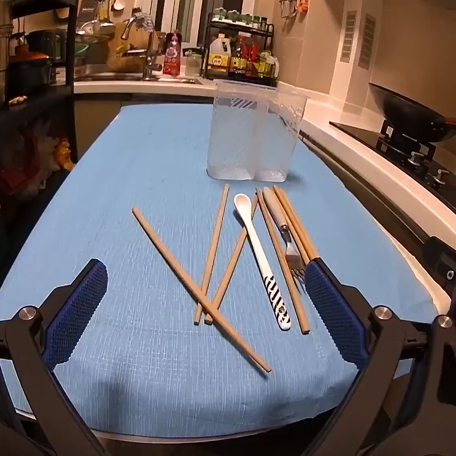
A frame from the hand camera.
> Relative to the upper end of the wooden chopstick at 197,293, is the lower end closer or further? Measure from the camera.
closer
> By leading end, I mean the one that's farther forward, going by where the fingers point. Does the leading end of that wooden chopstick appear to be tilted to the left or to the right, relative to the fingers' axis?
left
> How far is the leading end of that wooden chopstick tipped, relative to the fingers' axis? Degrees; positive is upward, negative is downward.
18
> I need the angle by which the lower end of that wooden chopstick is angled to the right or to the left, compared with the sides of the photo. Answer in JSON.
{"direction": "right", "degrees": 40}
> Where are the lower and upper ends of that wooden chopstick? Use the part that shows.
269,372 and 132,208
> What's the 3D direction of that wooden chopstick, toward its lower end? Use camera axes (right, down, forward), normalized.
x=0.63, y=0.55, z=-0.56
